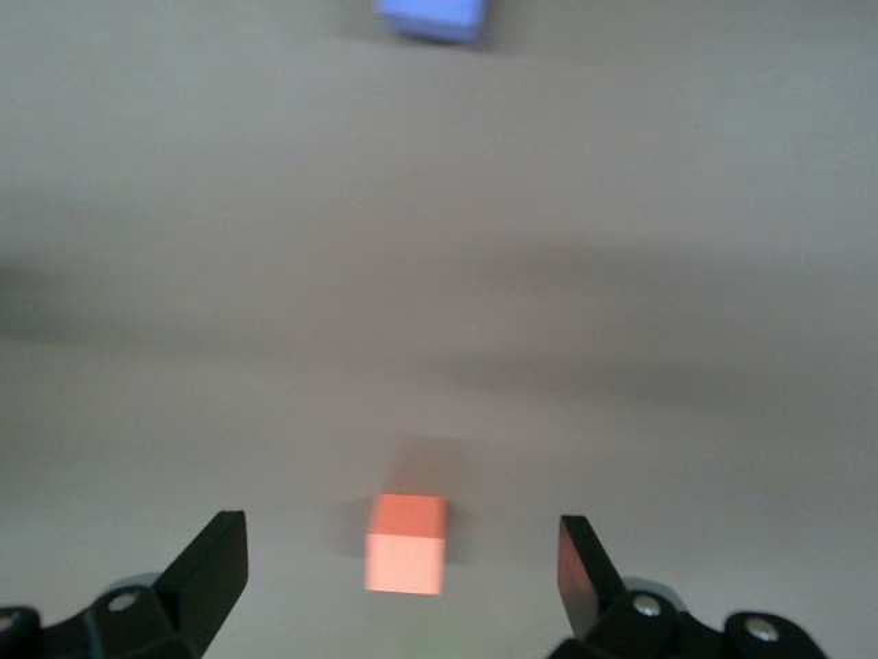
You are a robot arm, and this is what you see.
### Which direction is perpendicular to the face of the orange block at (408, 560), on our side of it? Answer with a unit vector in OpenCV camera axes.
[-0.01, 0.25, -0.97]

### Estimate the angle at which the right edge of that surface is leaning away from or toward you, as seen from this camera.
5 degrees toward me

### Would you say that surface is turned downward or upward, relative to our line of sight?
Downward

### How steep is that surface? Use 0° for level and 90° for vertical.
6 degrees

